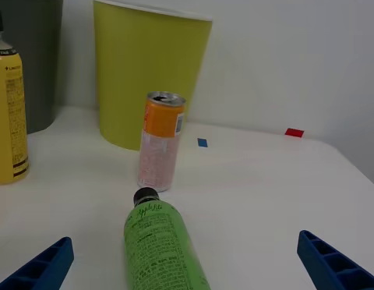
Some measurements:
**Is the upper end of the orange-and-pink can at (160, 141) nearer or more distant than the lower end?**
Nearer

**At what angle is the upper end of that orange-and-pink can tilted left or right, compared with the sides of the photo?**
8° right

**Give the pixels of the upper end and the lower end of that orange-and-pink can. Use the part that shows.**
(167, 92) and (153, 190)

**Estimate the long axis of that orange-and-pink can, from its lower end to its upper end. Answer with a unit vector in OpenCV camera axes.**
x=0.17, y=-0.89, z=-0.43

